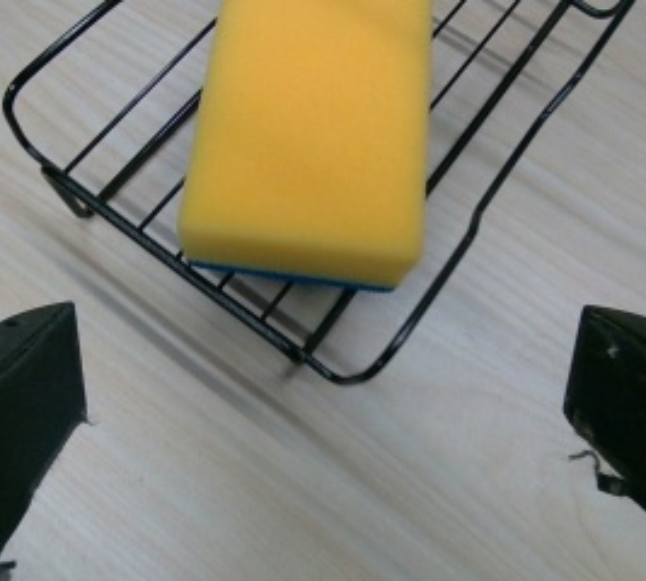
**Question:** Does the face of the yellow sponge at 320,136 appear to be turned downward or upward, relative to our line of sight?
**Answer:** up

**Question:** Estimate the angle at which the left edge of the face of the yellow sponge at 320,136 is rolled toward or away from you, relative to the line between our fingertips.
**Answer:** 2 degrees toward

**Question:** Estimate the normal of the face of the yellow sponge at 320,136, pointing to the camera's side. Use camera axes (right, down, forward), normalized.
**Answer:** (0.13, -0.28, -0.95)

